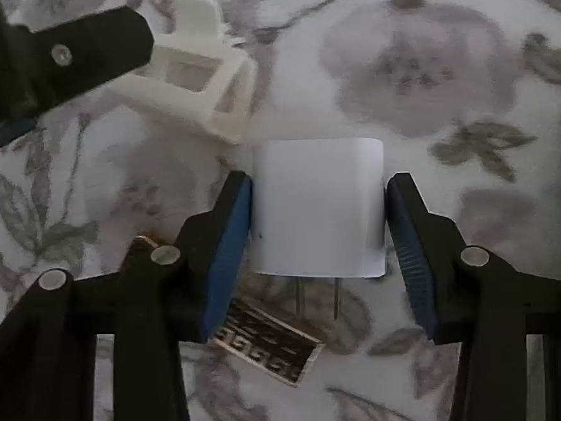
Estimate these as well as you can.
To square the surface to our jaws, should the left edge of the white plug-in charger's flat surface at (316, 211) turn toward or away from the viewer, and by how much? Turn it toward the viewer by 7°
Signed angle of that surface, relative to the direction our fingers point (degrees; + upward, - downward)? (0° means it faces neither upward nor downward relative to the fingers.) 38
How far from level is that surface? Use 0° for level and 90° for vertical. 6°
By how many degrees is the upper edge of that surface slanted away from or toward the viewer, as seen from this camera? Away by 4°
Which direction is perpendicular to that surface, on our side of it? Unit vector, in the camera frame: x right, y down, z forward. (-0.20, -0.07, -0.98)
